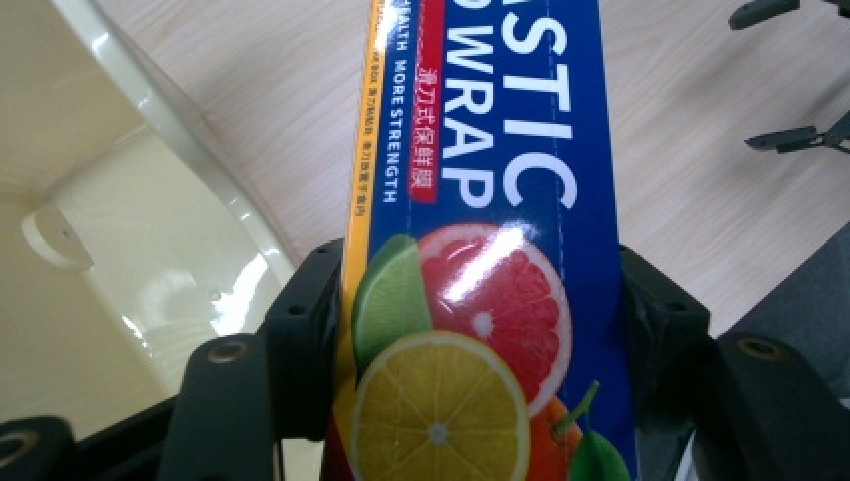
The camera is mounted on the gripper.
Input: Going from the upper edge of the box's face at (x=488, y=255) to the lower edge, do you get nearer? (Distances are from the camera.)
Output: yes
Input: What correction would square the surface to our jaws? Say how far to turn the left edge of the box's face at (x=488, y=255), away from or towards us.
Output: turn it 4° away from us
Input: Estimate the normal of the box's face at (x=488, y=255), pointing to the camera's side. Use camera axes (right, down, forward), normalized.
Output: x=0.06, y=-0.29, z=-0.95
